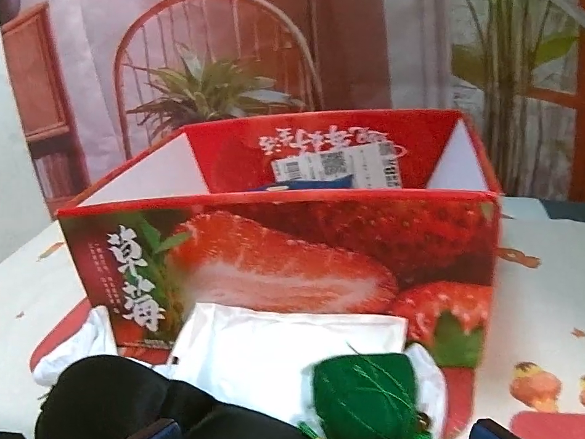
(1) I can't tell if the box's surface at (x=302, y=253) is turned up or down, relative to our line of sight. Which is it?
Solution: Down.
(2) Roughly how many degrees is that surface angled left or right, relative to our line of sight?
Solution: 15° left.
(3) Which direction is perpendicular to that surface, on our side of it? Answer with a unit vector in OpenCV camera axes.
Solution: (-0.25, 0.43, -0.87)
